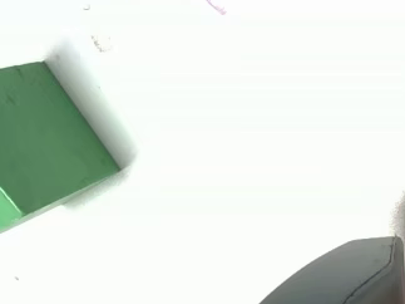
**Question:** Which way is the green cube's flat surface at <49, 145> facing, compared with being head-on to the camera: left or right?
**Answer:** right

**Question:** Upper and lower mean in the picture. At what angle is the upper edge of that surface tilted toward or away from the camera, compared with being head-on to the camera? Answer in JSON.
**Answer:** {"direction": "away", "degrees": 23}

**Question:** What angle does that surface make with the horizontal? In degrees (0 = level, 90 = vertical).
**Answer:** 87°

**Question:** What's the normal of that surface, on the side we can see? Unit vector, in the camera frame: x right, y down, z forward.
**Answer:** (0.64, -0.34, -0.69)

